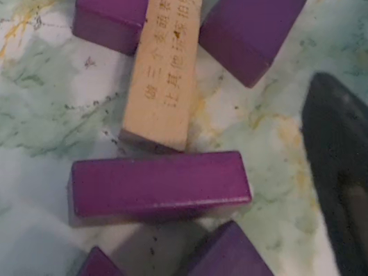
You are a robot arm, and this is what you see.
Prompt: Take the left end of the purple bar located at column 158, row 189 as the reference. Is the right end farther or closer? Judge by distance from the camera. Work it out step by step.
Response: Ends: right column 249, row 183; left column 70, row 193
Axis, left to right (right, down, forward): [0.97, -0.10, 0.23]
Result: Farther.

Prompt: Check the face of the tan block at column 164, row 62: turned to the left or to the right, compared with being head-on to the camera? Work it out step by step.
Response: Normal (right, down, forward): [0.27, -0.24, -0.93]
Result: Right.

